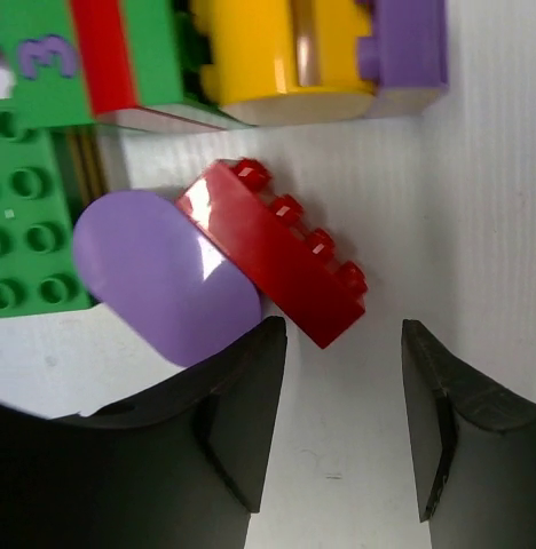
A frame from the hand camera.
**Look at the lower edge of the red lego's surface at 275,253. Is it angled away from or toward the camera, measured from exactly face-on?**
away

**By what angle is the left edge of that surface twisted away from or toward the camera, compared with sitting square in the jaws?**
toward by 6°

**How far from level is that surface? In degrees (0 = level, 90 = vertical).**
3°

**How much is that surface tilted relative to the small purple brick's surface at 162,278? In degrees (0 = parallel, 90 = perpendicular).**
4°

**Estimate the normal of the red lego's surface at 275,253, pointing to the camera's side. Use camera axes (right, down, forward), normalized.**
(-0.09, 0.25, -0.96)

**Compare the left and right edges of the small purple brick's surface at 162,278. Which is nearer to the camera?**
right

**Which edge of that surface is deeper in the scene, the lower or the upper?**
lower

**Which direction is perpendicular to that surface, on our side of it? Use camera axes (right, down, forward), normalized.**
(-0.17, 0.25, -0.95)

